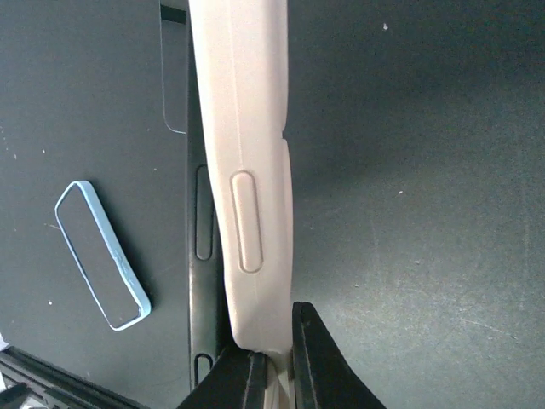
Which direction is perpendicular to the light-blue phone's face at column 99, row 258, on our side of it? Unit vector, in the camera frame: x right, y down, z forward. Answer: (-0.52, 0.23, -0.82)
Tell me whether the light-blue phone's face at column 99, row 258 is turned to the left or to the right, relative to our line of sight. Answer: Left
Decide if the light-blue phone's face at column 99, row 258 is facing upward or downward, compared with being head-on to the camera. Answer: Down
